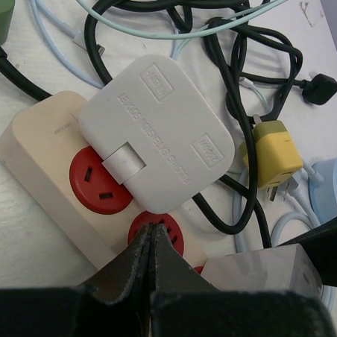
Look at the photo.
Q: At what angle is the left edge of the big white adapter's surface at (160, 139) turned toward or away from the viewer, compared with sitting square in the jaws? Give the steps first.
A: Normal (right, down, forward): x=-0.12, y=0.26, z=-0.96
Line between the fingertips: x=1.00, y=0.01, z=0.01
Result: 7° away
